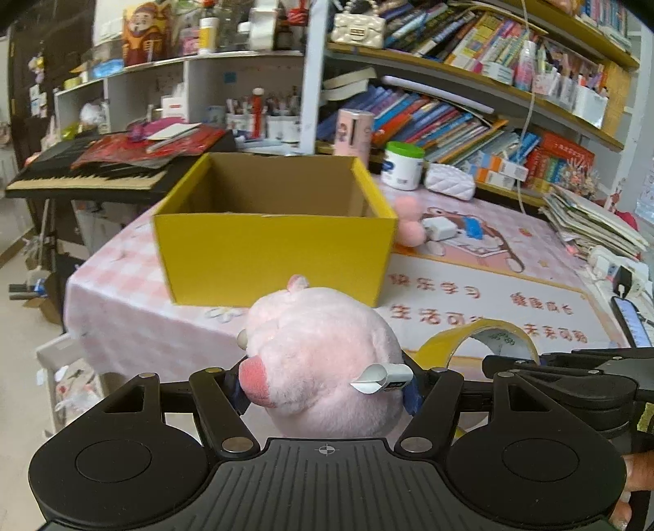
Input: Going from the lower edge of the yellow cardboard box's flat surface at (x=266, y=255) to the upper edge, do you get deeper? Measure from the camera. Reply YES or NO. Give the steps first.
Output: Normal (right, down, forward): x=0.10, y=0.61, z=-0.79
Result: NO
